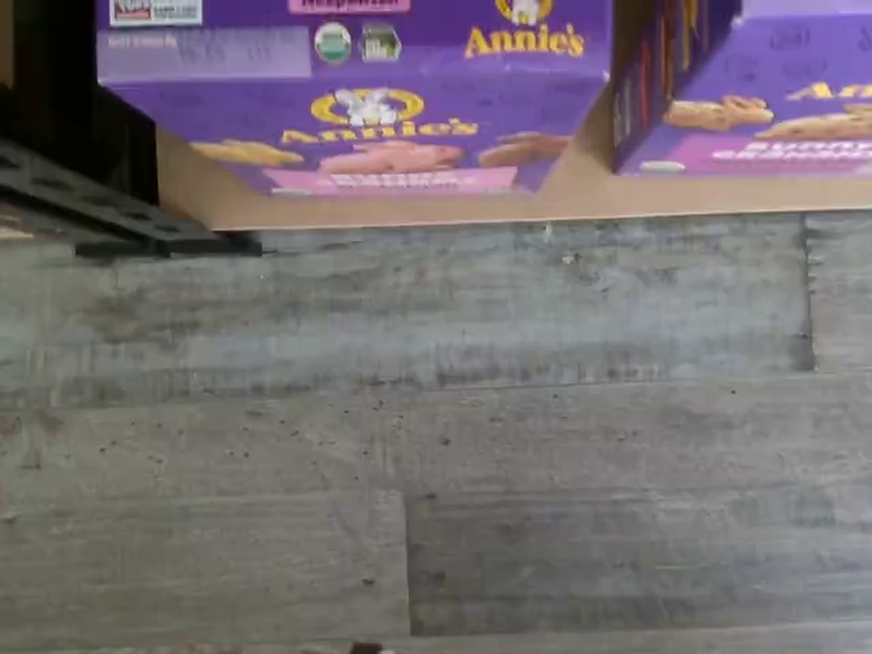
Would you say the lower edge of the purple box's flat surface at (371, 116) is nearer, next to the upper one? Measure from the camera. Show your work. Normal (right, down, forward): (0.02, 1.00, -0.03)
Result: No
